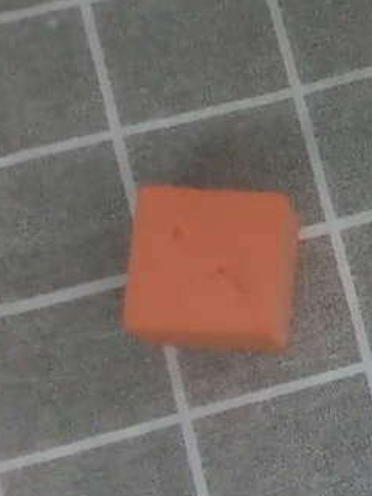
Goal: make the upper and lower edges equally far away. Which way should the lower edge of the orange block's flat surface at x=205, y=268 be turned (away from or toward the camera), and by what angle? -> turn it away from the camera by 12 deg
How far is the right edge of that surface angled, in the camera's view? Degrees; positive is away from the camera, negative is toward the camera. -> -6
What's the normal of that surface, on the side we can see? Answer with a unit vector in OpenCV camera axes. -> (-0.12, -0.22, -0.97)
